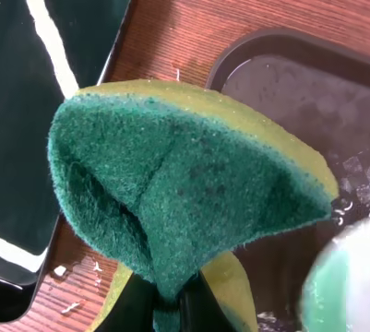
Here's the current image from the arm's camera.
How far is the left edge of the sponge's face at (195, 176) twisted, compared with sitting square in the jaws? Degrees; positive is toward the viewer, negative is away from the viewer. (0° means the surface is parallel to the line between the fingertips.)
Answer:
-6
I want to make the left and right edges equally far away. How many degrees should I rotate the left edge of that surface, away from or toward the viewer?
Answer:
turn it 1° toward the viewer
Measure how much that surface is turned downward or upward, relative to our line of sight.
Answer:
19° down
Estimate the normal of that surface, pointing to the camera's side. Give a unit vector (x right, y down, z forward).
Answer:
[-0.05, 0.29, -0.96]
